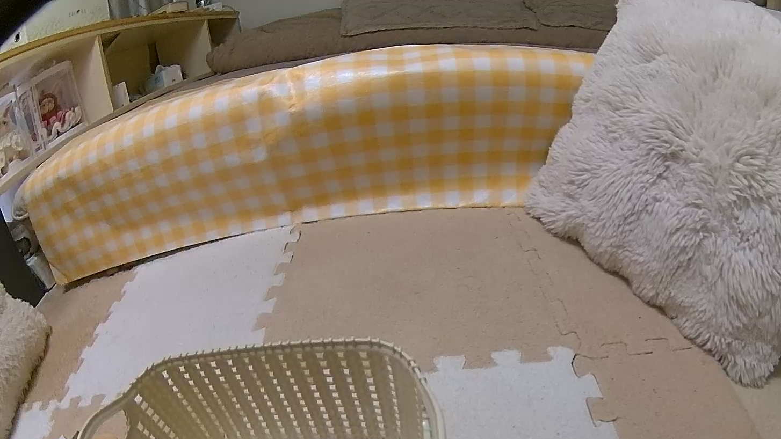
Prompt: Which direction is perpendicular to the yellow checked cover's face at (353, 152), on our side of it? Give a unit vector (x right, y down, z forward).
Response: [0.02, 0.60, -0.80]

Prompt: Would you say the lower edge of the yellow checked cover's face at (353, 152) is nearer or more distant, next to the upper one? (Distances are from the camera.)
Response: More distant.

